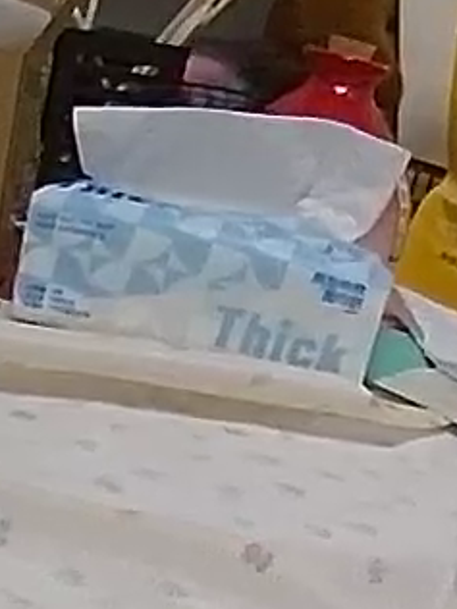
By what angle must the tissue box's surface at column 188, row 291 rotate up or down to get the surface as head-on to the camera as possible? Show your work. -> Normal (right, down, forward): [-0.08, 0.12, -0.99]
Result: Turn it up by 6°
